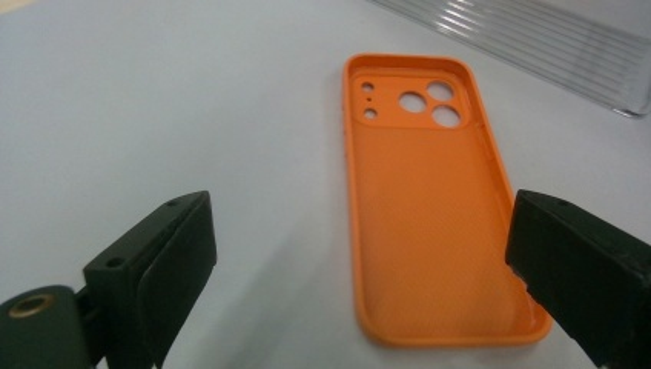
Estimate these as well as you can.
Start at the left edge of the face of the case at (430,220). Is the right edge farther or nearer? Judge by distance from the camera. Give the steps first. Normal (right, down, forward): (0.08, -0.51, -0.86)
Result: farther
